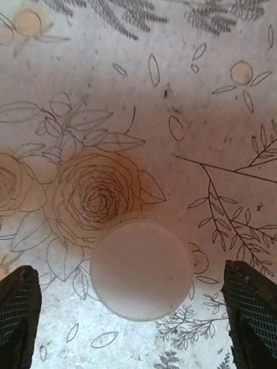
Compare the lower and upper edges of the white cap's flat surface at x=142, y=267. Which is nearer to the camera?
the upper edge
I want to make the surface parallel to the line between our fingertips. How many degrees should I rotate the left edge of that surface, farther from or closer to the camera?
turn it 4 degrees closer to the camera
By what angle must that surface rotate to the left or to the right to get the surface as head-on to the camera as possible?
turn it 2 degrees to the right
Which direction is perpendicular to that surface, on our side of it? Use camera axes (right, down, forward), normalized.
(-0.04, 0.07, -1.00)
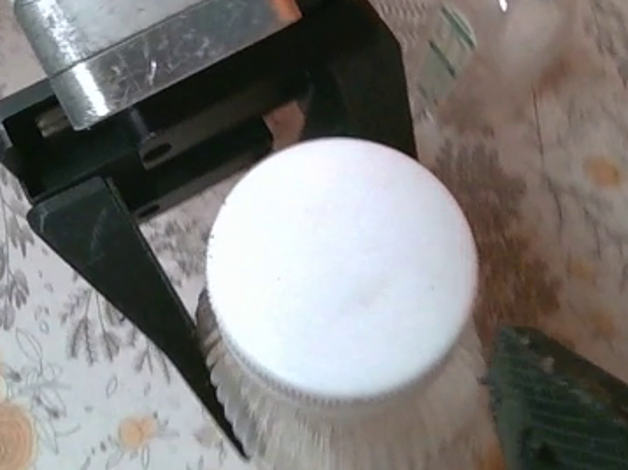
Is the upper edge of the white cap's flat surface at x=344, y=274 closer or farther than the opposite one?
farther
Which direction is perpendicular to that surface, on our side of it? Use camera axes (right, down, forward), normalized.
(0.07, -0.25, -0.96)
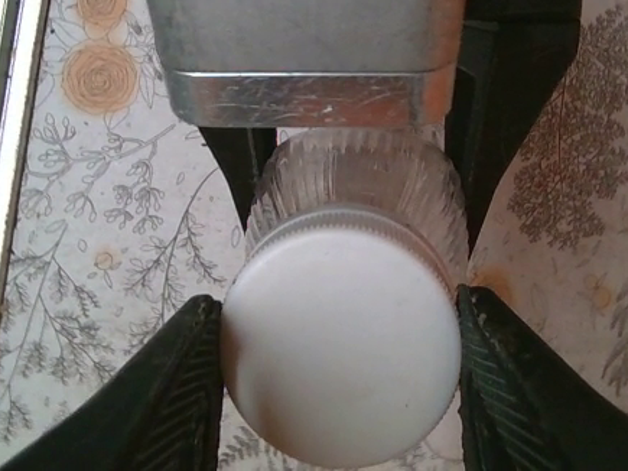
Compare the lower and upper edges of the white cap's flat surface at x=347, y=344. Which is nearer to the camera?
the upper edge
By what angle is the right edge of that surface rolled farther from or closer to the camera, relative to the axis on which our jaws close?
3 degrees closer to the camera
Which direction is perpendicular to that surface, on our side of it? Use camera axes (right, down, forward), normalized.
(-0.08, 0.32, -0.95)
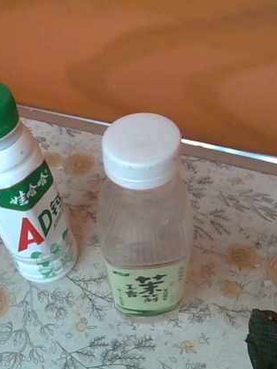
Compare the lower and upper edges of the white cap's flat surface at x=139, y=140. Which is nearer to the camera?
the lower edge
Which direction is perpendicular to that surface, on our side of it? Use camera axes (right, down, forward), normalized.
(-0.01, -0.64, -0.77)
